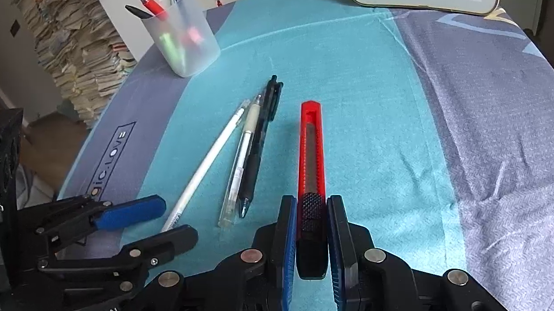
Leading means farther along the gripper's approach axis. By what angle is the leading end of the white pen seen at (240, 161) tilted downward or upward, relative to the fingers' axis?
36 degrees upward
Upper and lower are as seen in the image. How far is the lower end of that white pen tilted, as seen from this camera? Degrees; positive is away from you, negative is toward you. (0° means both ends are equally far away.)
-32
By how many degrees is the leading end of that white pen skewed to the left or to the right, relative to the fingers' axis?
6 degrees to the right
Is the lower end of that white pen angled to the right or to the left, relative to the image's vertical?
to the left
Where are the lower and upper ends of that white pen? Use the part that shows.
(223, 228) and (259, 94)
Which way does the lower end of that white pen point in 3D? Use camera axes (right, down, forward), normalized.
x=-0.16, y=0.82, z=-0.55
